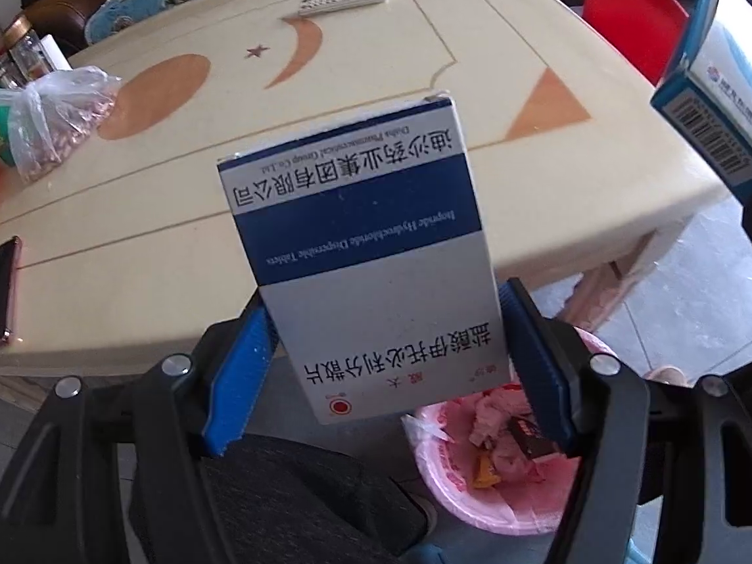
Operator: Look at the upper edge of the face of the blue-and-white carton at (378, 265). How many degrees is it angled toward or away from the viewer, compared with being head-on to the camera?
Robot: toward the viewer by 21 degrees
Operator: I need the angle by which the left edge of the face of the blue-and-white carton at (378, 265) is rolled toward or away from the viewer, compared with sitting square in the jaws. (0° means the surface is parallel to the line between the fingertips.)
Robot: toward the viewer by 1 degree
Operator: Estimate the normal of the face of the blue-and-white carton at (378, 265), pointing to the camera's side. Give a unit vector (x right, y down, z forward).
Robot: (-0.01, 0.39, -0.92)
